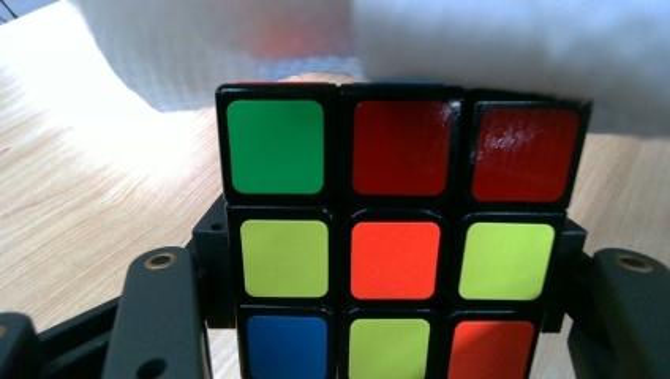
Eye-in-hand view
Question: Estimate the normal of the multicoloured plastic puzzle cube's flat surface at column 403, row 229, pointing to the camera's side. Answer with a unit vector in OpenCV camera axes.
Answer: [-0.03, 0.23, -0.97]

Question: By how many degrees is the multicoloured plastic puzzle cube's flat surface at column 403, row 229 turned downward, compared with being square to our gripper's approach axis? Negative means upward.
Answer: -4

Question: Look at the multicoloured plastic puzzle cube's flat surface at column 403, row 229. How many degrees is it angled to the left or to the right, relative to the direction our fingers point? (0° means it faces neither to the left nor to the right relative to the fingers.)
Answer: Left by 2°.

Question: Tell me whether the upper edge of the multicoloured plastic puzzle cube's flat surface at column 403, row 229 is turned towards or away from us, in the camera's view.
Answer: Towards.

